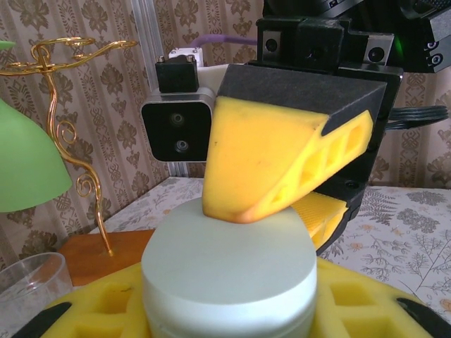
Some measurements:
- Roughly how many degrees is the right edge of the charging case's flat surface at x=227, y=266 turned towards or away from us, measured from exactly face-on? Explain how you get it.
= Normal (right, down, forward): [-0.02, -0.93, -0.38]
Result: 2 deg towards us
